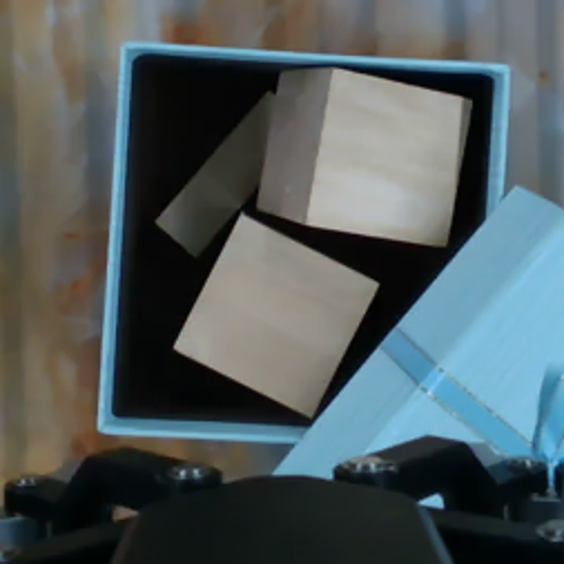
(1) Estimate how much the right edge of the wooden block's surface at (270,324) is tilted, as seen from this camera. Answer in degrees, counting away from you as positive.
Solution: -2
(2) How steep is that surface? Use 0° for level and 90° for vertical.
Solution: 3°
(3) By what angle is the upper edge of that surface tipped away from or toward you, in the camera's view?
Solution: Toward me by 5°
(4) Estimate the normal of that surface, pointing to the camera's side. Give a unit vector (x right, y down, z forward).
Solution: (-0.03, 0.05, -1.00)
